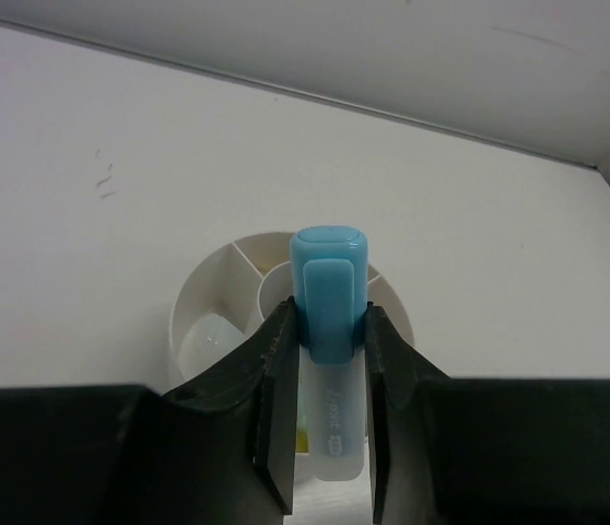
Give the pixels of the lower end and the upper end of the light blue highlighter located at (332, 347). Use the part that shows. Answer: (339, 480) and (326, 226)
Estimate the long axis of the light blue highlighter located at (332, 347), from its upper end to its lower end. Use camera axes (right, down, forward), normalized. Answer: [0.07, 0.87, 0.50]
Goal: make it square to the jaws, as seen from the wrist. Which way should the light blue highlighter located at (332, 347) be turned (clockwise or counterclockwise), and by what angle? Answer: 0°
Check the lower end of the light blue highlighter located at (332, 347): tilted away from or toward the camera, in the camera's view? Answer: Away
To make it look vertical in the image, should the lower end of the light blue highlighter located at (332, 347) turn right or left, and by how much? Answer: Turn it left by 3°
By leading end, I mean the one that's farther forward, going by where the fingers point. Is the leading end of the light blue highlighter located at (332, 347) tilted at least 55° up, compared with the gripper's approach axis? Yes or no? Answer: Yes
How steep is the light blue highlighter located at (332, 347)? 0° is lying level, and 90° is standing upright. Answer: 62°
